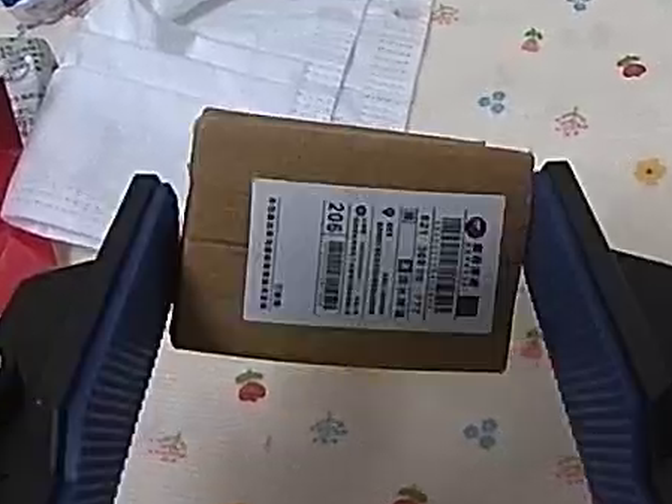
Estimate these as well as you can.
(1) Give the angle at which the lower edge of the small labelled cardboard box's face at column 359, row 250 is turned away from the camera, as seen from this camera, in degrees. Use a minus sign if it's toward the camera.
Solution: 4
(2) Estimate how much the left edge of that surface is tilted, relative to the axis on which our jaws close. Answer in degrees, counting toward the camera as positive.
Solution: 9
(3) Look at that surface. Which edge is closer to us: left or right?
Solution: Left
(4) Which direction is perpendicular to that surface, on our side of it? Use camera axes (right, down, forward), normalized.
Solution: (0.15, 0.07, -0.99)
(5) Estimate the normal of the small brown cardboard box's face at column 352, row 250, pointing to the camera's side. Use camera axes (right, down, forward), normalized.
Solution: (0.15, 0.07, -0.99)
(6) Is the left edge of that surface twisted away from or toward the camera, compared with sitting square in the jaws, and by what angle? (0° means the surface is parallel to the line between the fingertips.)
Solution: Toward by 9 degrees
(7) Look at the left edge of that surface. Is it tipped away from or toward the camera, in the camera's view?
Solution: Toward
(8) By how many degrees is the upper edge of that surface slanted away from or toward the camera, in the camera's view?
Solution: Toward by 4 degrees
